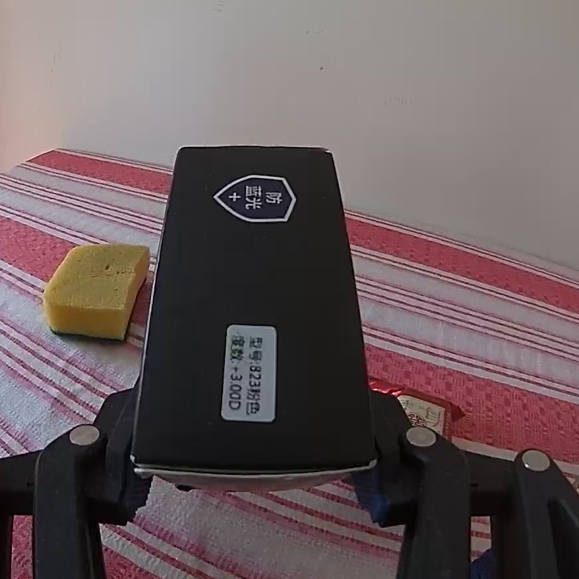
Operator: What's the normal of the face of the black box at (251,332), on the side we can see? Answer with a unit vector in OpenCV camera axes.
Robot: [0.11, -0.54, -0.84]
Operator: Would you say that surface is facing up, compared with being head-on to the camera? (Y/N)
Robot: Y
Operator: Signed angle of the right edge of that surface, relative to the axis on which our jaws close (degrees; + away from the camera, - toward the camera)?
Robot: 1
